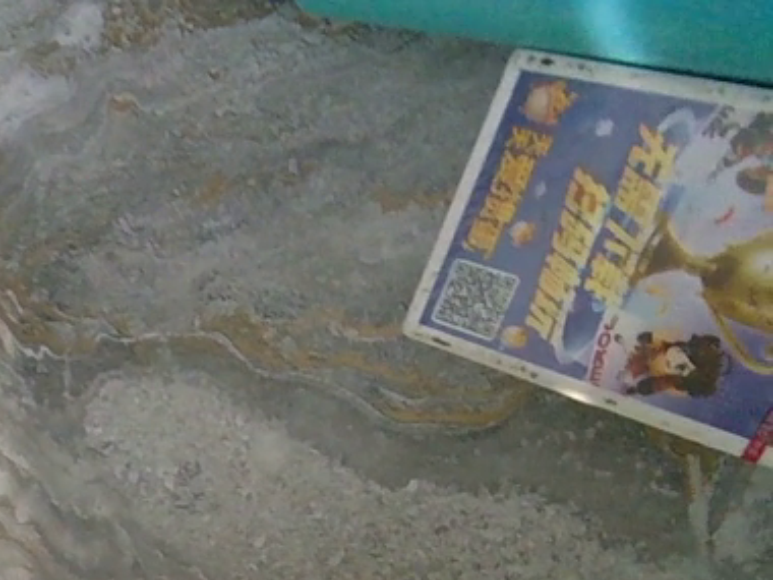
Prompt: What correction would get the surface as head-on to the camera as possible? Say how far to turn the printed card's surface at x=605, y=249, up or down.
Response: turn it 3° down

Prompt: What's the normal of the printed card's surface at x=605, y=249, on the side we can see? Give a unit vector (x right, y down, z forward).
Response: x=-0.29, y=-0.02, z=-0.96

